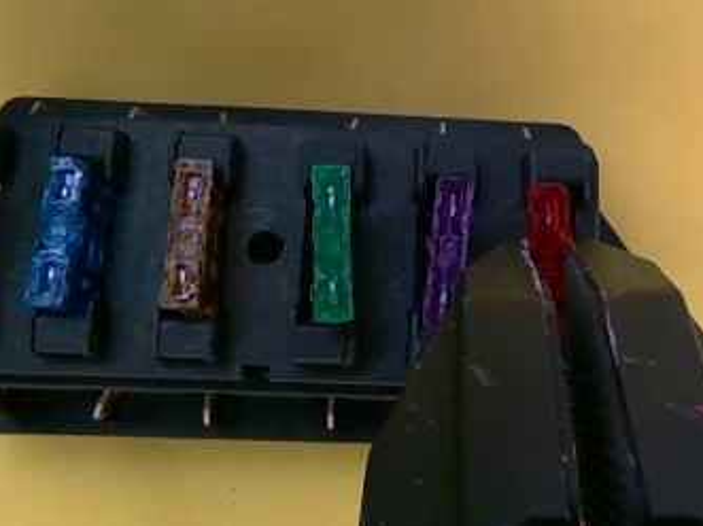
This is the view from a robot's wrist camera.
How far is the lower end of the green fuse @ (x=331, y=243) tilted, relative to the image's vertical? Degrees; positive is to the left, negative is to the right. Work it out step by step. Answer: Ends: lower (x=333, y=322); upper (x=330, y=166)
Result: -1
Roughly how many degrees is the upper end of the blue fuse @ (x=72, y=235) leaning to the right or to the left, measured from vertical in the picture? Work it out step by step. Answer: Ends: upper (x=80, y=158); lower (x=63, y=314)
Result: 6 degrees to the right
